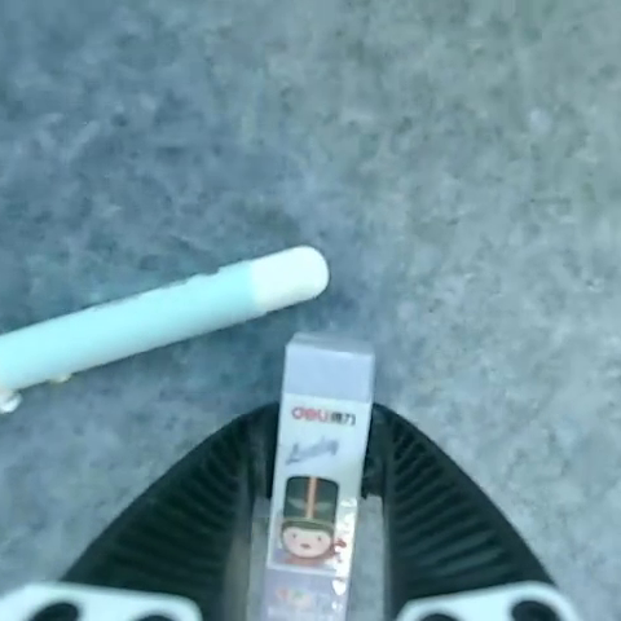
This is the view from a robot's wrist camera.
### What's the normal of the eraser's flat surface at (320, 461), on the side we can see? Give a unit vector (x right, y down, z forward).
(-0.07, 0.12, -0.99)

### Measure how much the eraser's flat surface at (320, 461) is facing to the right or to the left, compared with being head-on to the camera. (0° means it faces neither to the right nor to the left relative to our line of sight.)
To the left by 3 deg

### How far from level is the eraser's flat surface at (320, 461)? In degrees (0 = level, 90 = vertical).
3 deg

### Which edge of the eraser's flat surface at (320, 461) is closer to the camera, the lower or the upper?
The upper edge

